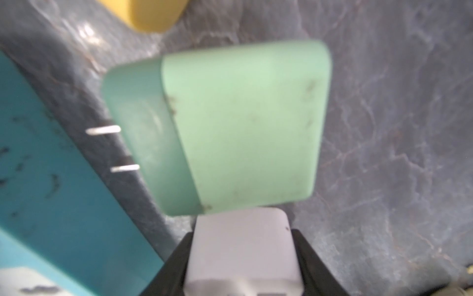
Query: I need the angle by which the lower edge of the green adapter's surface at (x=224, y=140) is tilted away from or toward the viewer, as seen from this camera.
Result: away by 28 degrees
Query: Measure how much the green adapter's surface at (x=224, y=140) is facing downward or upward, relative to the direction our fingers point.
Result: down by 4 degrees
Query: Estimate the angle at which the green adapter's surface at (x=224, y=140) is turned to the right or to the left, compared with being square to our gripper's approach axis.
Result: right by 3 degrees
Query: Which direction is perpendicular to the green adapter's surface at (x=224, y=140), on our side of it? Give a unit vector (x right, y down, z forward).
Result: x=0.05, y=0.51, z=-0.86
